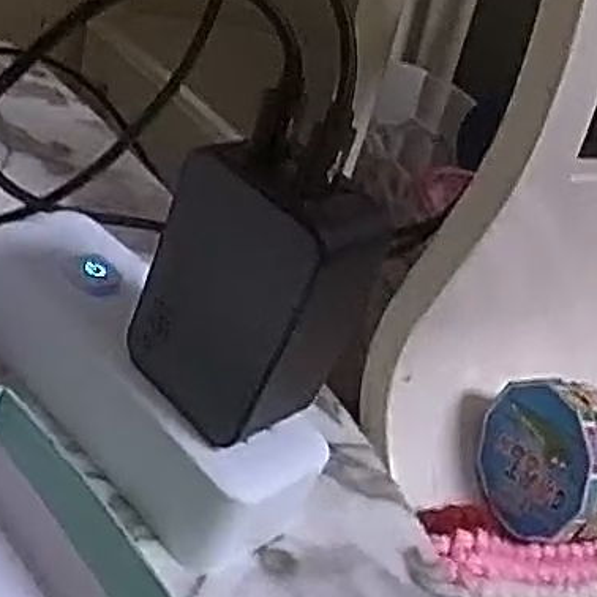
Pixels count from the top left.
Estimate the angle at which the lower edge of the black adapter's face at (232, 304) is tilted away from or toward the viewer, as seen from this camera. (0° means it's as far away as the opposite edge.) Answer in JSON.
{"direction": "away", "degrees": 17}
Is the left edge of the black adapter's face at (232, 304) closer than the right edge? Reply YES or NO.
NO
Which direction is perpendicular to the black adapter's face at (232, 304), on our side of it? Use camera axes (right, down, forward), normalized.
[-0.52, 0.23, -0.82]
